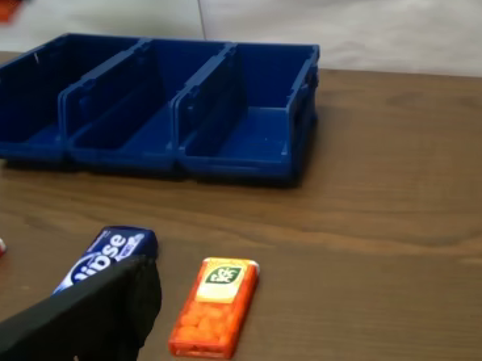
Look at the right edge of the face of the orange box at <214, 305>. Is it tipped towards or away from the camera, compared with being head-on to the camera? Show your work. Normal (right, down, forward): x=-0.15, y=-0.77, z=-0.62
Result: Towards.
